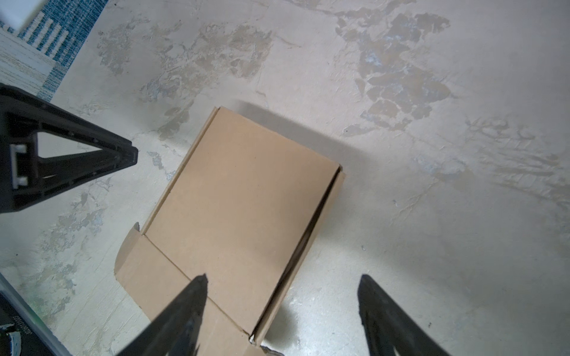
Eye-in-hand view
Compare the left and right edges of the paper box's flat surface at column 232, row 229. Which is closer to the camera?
the right edge
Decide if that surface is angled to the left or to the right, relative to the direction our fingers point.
to the left
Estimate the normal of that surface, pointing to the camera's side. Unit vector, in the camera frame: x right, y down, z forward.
x=-0.24, y=-0.24, z=-0.94
